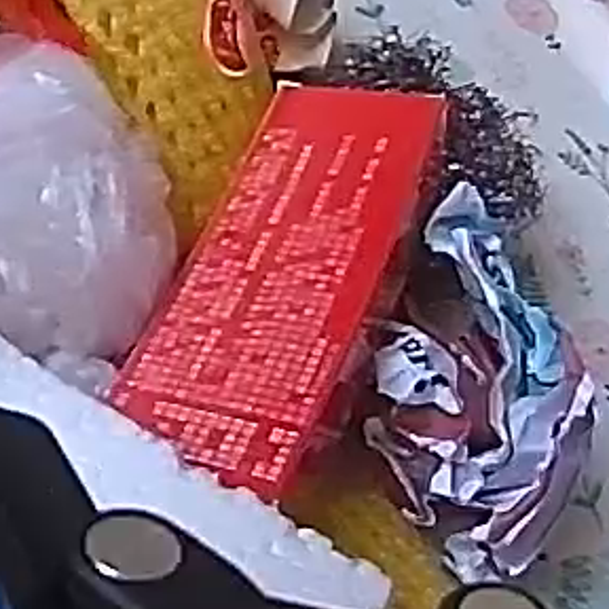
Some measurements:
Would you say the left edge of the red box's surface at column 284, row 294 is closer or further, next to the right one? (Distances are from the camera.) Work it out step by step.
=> Normal (right, down, forward): [-0.11, -0.68, -0.72]
Result: Further.
